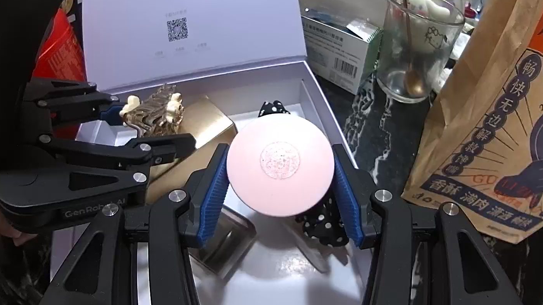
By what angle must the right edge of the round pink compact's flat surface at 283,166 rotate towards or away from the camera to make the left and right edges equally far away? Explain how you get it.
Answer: Normal (right, down, forward): [-0.04, -0.37, -0.93]
Result: 0 degrees
